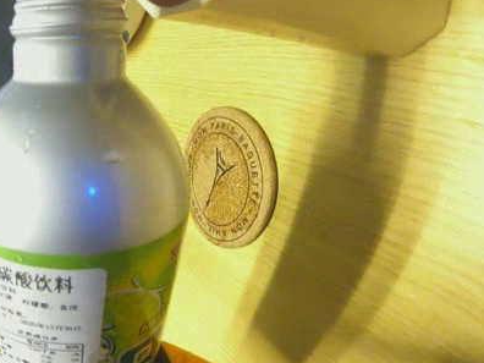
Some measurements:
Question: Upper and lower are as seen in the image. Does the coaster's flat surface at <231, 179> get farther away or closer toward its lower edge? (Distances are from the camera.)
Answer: Farther away.

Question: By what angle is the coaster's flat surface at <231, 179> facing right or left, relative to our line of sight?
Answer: Left by 53 degrees.

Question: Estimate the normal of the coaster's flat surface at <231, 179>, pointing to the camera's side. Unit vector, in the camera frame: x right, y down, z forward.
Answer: x=-0.77, y=0.10, z=-0.62

